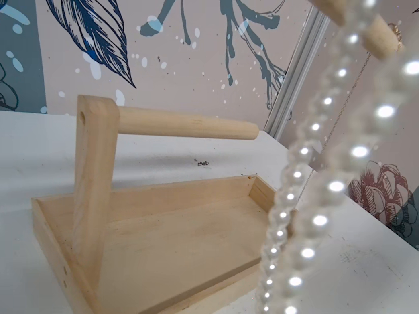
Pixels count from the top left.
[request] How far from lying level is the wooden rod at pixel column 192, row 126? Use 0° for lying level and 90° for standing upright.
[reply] 1°.
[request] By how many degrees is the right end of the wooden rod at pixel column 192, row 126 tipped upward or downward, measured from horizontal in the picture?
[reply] Downward by 5°.
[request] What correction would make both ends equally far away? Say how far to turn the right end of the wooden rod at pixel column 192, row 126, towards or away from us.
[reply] Turn it towards us by 42°.
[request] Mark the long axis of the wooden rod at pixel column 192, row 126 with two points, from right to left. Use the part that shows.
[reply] column 258, row 132 and column 117, row 120
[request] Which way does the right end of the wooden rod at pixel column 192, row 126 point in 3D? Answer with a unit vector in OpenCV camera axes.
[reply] [0.73, -0.03, 0.68]
